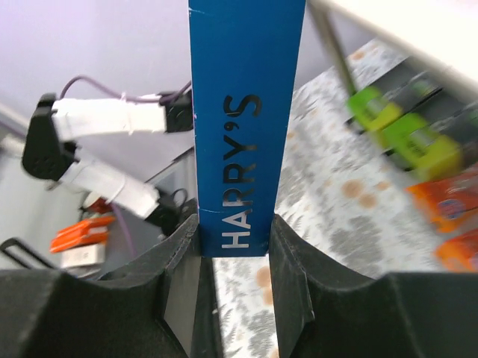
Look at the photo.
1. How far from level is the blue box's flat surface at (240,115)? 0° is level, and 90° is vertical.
78 degrees
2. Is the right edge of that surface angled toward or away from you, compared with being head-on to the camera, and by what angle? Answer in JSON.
{"direction": "away", "degrees": 2}
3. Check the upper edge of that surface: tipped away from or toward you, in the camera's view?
toward
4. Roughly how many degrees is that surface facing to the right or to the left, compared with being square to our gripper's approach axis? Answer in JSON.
{"direction": "right", "degrees": 2}
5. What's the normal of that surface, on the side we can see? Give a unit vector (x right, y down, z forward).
x=0.04, y=0.58, z=-0.82
